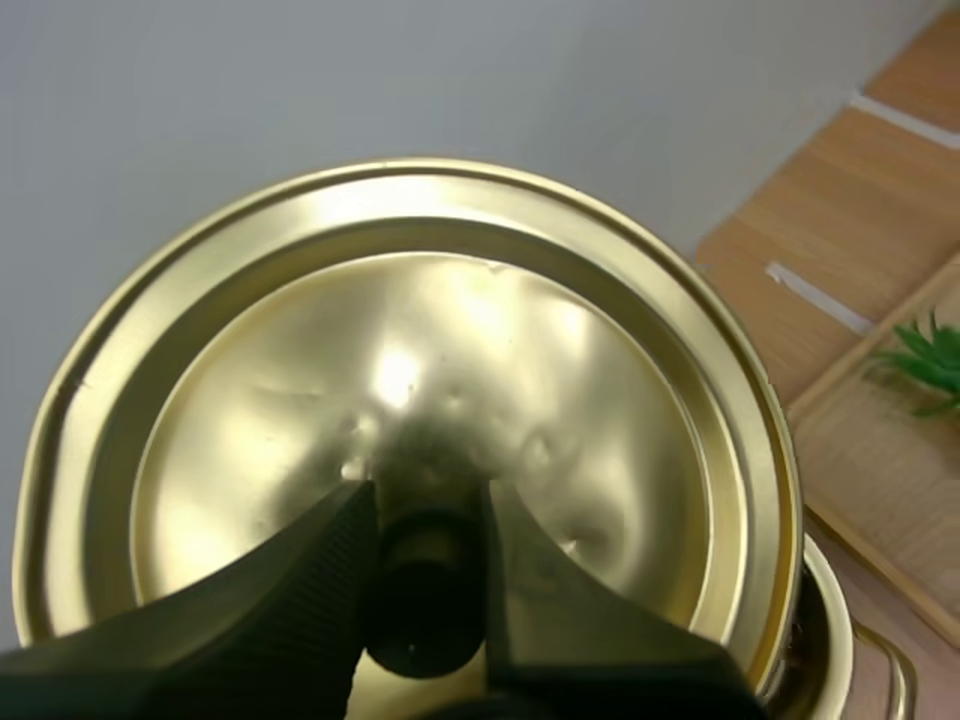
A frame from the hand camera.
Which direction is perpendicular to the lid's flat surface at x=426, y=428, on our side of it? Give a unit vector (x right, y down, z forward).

(0.04, 0.01, -1.00)

